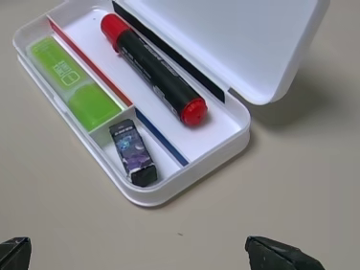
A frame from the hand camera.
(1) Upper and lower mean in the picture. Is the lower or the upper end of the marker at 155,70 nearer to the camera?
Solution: Lower
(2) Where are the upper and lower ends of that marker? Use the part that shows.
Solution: 104,17 and 202,121
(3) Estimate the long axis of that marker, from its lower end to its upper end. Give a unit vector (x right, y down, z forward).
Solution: x=-0.54, y=-0.62, z=0.57
